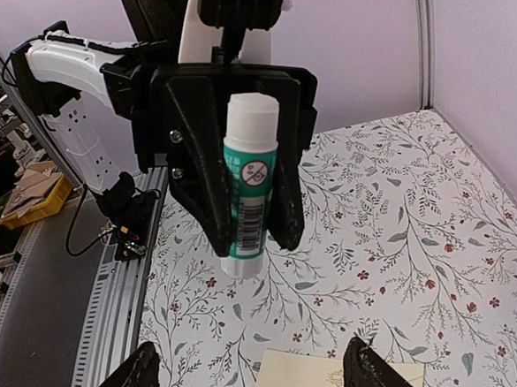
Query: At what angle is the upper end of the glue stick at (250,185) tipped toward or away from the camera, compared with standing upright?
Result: 12° away from the camera
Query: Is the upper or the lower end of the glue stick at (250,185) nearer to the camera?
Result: the upper end
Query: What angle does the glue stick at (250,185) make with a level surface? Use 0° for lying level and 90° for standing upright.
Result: 65°
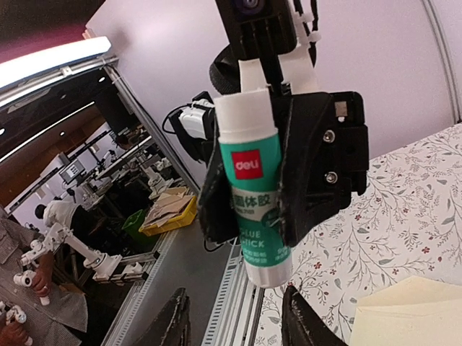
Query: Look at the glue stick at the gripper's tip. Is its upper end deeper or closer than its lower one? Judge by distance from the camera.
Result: closer
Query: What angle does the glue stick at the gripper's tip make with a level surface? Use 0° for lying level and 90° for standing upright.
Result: 67°
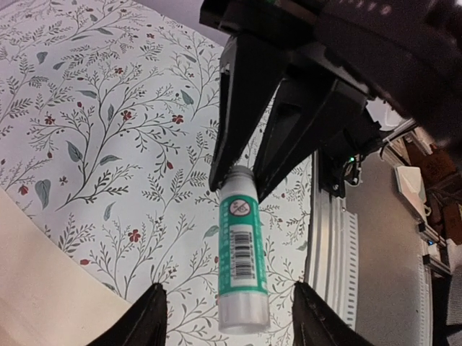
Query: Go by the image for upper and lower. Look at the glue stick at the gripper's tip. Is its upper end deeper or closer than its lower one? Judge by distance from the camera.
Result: deeper
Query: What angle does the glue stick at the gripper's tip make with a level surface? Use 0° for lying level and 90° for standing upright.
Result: 17°
